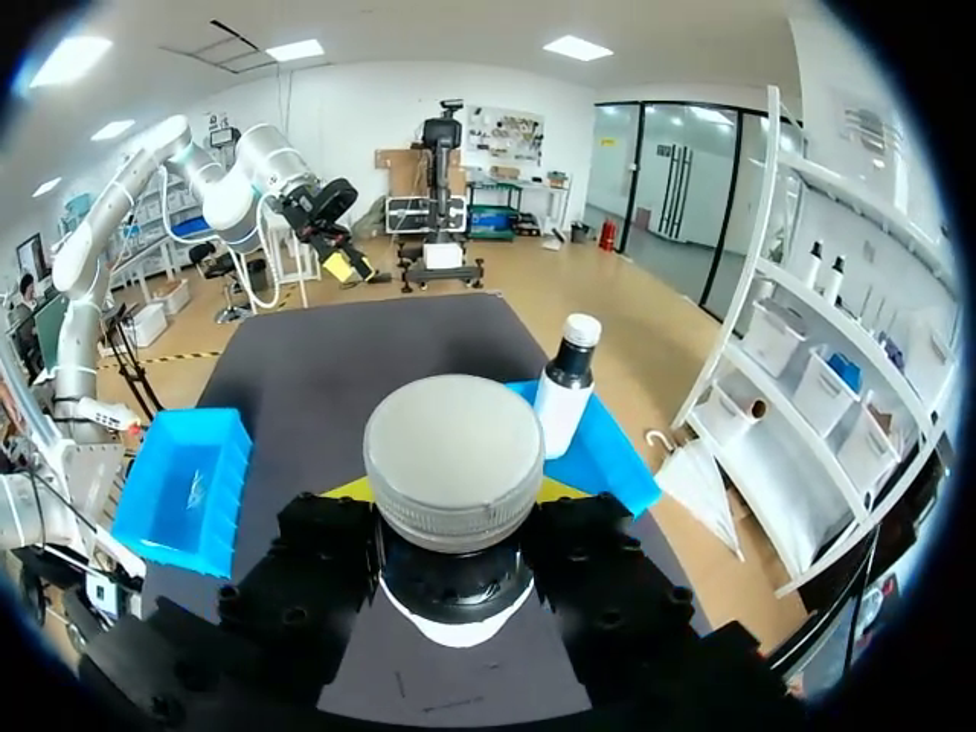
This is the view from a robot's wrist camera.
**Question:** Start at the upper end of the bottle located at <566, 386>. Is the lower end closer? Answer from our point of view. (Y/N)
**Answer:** N

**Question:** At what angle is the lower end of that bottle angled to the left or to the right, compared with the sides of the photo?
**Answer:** 13° to the left.

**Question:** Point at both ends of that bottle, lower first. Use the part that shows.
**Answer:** <548, 458> and <581, 313>

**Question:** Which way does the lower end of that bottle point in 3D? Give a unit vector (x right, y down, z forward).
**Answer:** x=-0.07, y=0.87, z=0.49

